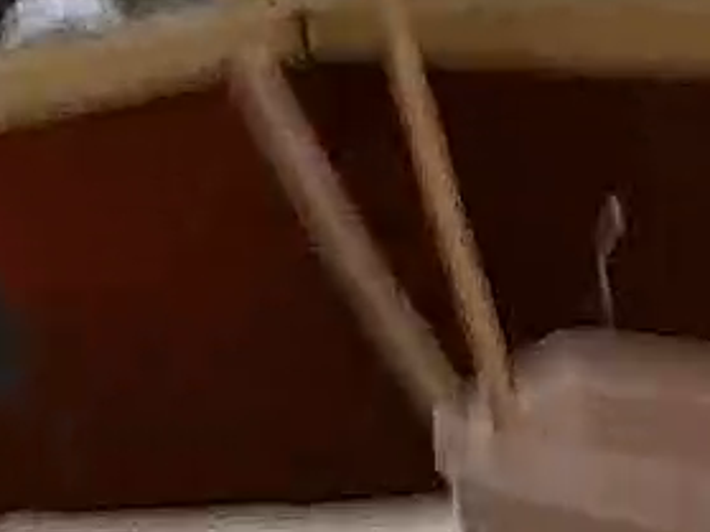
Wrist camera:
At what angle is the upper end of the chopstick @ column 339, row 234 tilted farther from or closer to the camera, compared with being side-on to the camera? 8 deg closer.
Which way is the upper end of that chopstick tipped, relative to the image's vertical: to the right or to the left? Left.
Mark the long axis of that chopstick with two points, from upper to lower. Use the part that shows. column 237, row 53 and column 448, row 412
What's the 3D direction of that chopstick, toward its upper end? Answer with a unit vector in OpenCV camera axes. x=-0.53, y=-0.84, z=-0.16
